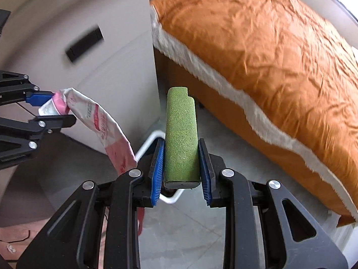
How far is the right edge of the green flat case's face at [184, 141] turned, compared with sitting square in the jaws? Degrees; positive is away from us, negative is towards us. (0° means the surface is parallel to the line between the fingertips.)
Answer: 4
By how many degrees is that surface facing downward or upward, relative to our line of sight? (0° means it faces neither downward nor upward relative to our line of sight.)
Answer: up by 27 degrees
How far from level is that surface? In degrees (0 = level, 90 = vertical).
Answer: 15 degrees
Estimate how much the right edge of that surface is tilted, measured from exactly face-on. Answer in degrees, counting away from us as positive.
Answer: 6
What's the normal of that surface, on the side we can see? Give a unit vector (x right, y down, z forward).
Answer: (0.07, -0.49, -0.87)
